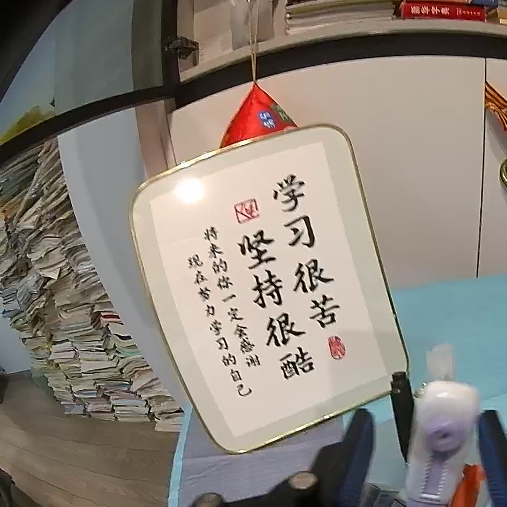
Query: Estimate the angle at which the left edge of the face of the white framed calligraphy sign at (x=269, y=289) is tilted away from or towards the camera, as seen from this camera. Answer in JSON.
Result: {"direction": "away", "degrees": 1}
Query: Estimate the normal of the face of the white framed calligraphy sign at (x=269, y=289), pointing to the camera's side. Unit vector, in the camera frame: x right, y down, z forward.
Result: [-0.07, -0.04, -1.00]
